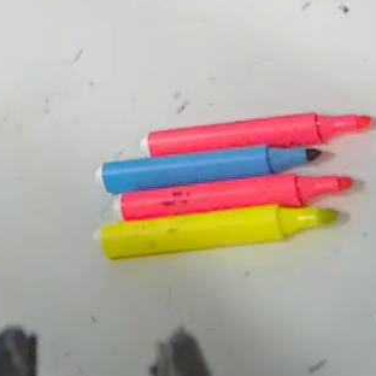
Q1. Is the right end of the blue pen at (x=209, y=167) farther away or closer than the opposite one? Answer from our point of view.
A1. Closer

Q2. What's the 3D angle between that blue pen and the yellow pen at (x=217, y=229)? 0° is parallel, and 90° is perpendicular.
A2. 2°

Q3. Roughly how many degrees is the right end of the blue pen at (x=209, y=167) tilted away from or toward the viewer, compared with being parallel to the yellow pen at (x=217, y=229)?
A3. Toward by 1°

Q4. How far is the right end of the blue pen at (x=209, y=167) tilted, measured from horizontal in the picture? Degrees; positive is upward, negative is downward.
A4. 7

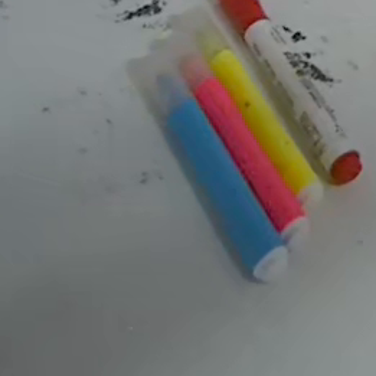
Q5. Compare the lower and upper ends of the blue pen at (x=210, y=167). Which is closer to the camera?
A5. Lower

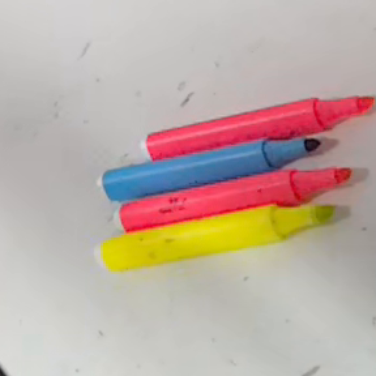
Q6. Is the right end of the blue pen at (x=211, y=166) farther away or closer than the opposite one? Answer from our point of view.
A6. Closer

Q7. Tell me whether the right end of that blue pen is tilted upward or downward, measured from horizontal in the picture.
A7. Up

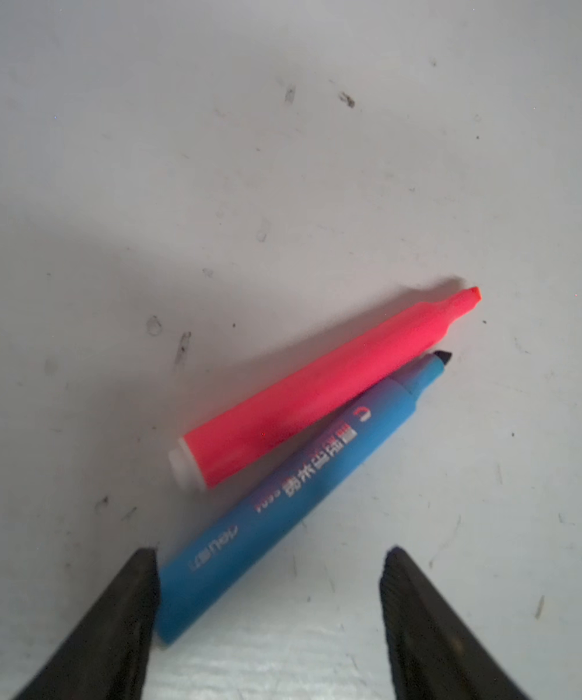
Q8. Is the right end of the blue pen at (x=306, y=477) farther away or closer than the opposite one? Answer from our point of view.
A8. Farther away

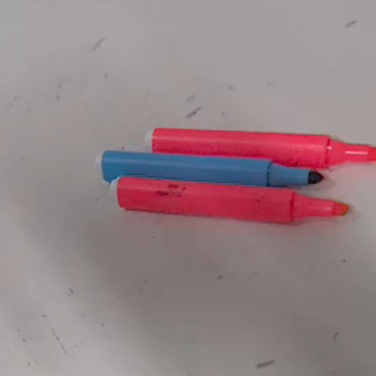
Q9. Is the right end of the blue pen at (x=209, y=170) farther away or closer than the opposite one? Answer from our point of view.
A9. Closer

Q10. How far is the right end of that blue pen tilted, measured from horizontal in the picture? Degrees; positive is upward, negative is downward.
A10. -4

